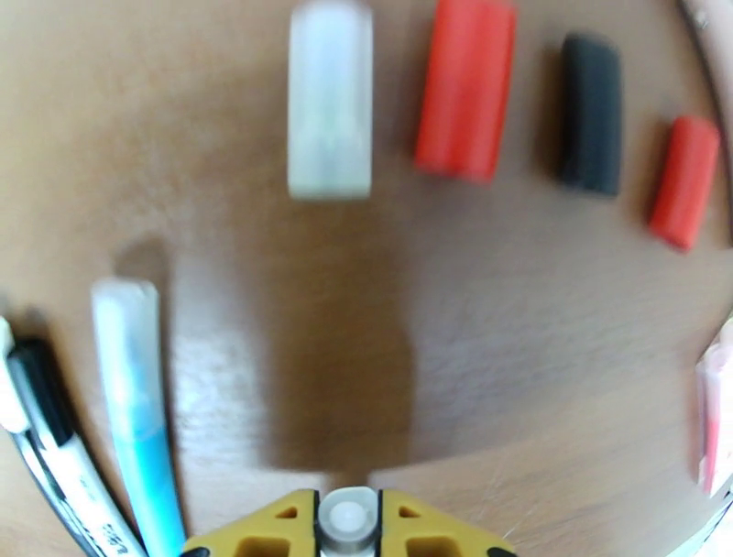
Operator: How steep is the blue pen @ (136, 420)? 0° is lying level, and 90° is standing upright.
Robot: 3 deg
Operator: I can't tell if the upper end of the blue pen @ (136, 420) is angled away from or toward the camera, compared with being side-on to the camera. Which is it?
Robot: toward
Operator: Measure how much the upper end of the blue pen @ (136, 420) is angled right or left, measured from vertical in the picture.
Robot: 10 deg left
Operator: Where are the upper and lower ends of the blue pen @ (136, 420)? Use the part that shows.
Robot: (124, 278) and (171, 556)
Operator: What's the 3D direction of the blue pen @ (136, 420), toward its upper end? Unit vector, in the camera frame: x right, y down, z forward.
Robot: [0.16, -0.96, -0.22]
